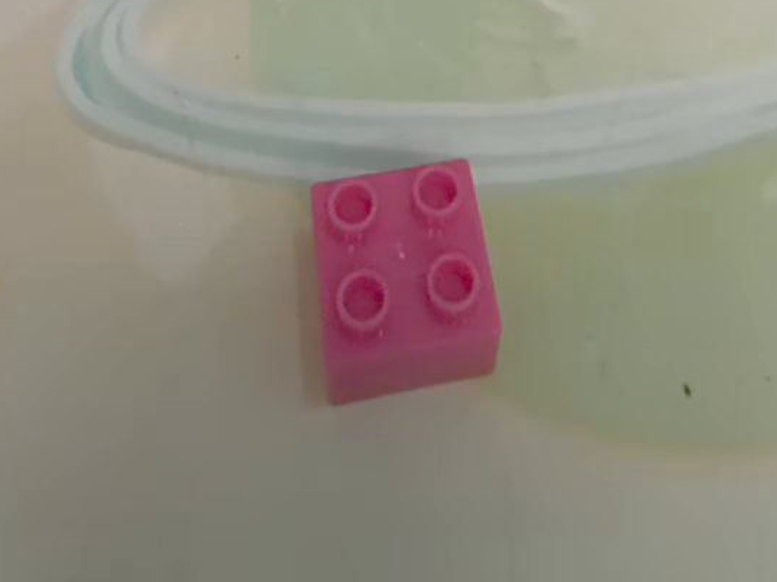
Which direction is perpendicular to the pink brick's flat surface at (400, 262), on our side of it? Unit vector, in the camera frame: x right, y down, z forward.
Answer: x=-0.06, y=-0.35, z=-0.94
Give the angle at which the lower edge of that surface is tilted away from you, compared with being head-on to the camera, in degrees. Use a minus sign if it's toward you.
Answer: -22
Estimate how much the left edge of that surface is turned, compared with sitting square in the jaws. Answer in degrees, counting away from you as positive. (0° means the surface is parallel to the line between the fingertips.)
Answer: 0
